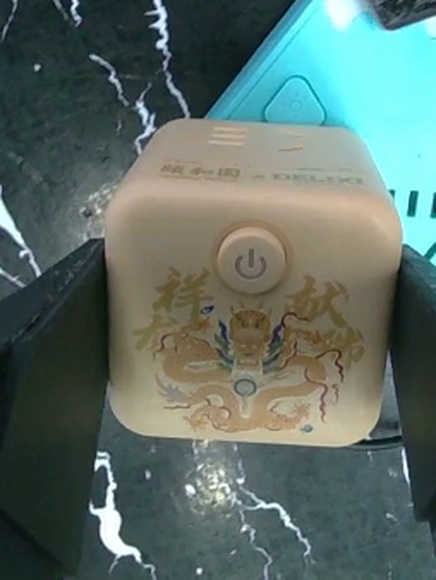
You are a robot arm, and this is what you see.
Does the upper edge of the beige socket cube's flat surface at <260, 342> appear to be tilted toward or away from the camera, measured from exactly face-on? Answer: Toward the camera
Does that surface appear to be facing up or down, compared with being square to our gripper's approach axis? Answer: Up
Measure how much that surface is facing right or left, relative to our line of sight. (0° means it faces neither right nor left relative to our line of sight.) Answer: 1 degree left
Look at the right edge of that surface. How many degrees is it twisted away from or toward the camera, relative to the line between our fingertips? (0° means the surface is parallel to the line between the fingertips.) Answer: 1 degree toward the camera
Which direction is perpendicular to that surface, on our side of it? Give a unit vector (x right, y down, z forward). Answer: [-0.08, 0.40, -0.91]
